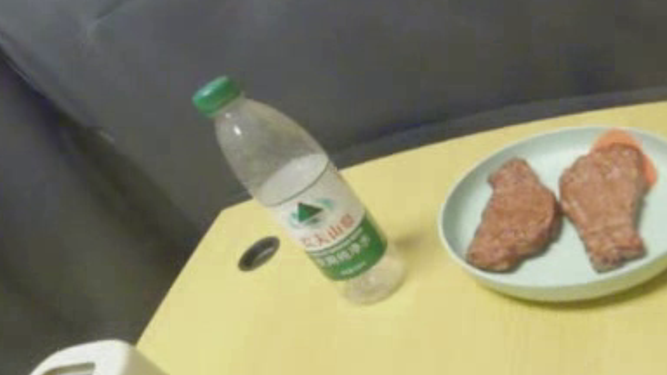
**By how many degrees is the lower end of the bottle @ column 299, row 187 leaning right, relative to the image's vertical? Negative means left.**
40

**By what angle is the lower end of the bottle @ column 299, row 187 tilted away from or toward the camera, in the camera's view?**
13 degrees away

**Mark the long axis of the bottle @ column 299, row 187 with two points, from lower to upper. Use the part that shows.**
column 385, row 296 and column 208, row 83

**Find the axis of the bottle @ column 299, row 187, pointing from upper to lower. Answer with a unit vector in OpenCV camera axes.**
(0.53, 0.81, 0.25)

